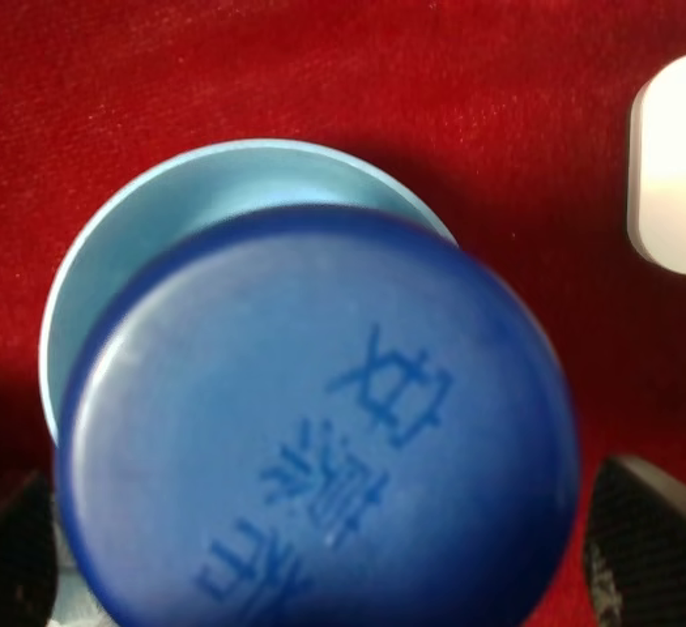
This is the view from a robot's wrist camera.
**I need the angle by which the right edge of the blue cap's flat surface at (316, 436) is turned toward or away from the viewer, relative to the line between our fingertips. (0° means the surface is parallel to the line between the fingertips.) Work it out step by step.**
Normal (right, down, forward): (0.05, 0.12, -0.99)
Line between the fingertips: (1.00, -0.01, 0.05)
Result: 0 deg

